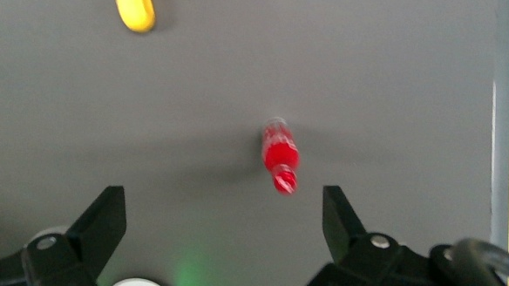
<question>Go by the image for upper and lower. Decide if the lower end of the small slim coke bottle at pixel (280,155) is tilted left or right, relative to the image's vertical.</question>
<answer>Right.</answer>
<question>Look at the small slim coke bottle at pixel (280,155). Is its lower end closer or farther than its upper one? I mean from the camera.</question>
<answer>Closer.</answer>
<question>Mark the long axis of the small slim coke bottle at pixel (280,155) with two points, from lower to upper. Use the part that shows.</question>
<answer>(286,194) and (274,117)</answer>
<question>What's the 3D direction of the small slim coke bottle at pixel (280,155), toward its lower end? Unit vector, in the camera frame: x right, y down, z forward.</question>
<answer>(0.01, 0.47, -0.88)</answer>
